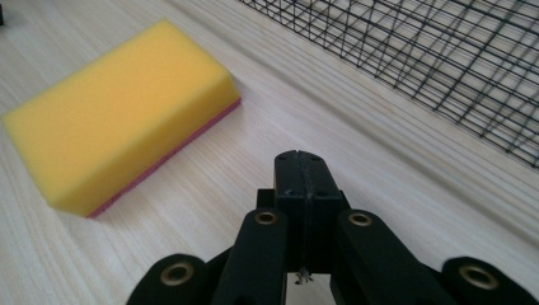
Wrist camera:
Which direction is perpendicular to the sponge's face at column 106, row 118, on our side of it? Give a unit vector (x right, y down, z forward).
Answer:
(-0.07, -0.42, -0.91)
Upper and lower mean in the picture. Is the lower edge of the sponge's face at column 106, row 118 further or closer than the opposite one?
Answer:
Closer
